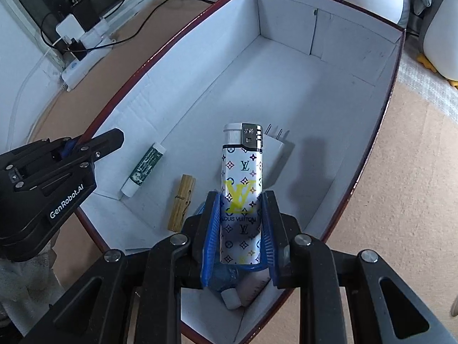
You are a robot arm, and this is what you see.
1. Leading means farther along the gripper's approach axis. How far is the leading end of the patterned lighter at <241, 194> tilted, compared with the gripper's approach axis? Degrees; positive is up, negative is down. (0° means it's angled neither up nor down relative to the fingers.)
64
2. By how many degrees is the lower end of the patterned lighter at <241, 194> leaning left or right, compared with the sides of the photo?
left by 1°
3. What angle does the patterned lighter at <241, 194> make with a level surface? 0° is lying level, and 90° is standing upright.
13°
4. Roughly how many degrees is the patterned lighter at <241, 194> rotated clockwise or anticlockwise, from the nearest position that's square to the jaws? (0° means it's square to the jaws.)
clockwise by 1°
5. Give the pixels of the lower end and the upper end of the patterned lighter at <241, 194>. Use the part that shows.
<240, 265> and <242, 122>
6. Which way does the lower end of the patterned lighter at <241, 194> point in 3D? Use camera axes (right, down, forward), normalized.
[-0.02, 1.00, -0.05]
